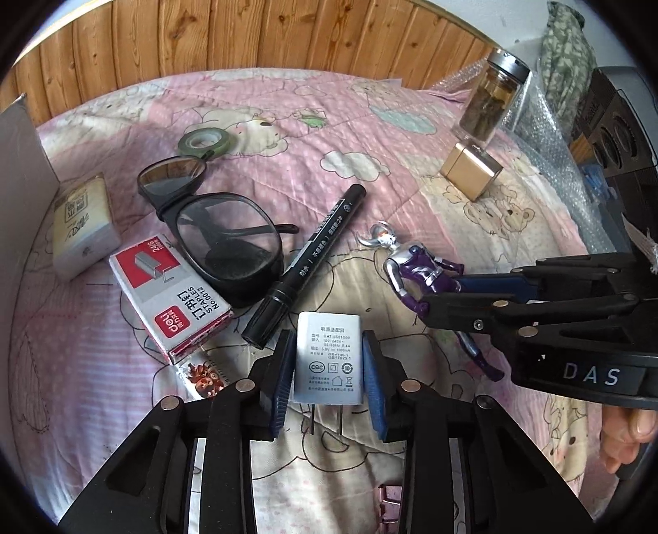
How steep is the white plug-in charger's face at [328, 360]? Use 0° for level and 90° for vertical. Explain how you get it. Normal (right, down, forward): x=0.13, y=-0.46, z=-0.88
Up: x=0.21, y=-0.51, z=-0.83
Result: 6°.
